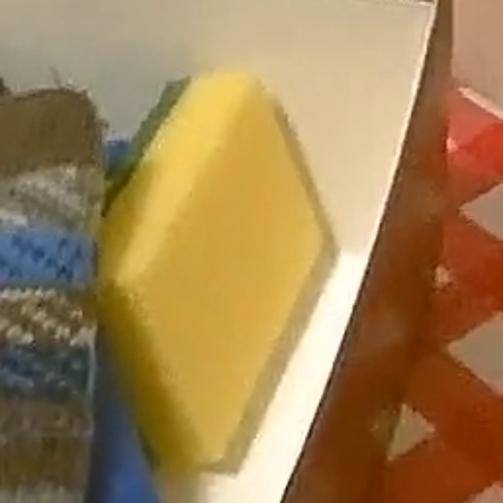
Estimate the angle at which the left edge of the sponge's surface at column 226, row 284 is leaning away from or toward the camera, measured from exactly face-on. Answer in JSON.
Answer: {"direction": "toward", "degrees": 62}
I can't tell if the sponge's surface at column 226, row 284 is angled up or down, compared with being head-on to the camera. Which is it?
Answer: up
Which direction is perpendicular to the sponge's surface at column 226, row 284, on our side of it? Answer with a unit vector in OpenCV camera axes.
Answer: [0.89, -0.08, -0.46]
